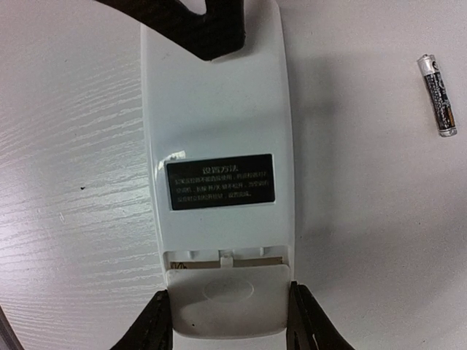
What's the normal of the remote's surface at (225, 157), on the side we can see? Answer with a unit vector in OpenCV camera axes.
x=-0.01, y=0.11, z=-0.99
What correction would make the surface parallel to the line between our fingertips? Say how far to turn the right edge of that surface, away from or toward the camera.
Turn it away from the camera by 2 deg.
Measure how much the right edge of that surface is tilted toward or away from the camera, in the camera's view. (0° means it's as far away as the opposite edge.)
Toward the camera by 2 deg.
